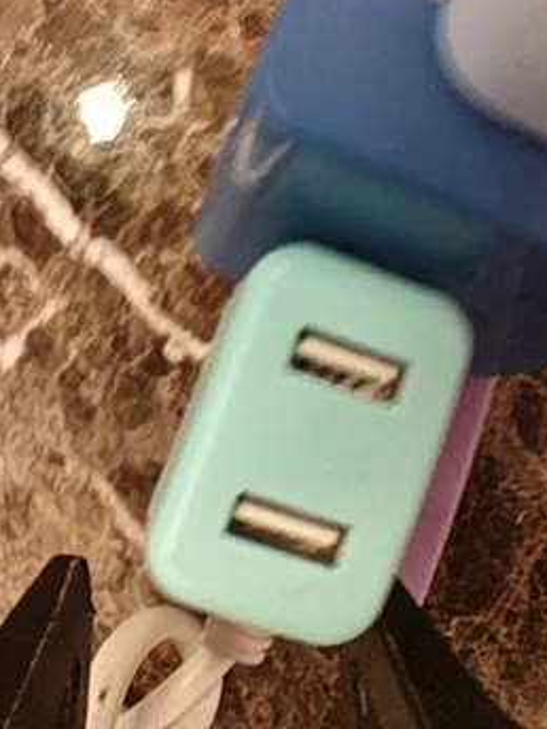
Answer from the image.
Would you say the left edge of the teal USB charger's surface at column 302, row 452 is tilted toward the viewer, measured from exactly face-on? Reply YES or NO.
YES
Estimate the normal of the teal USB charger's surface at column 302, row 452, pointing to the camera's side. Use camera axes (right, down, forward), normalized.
x=0.11, y=-0.03, z=-0.99
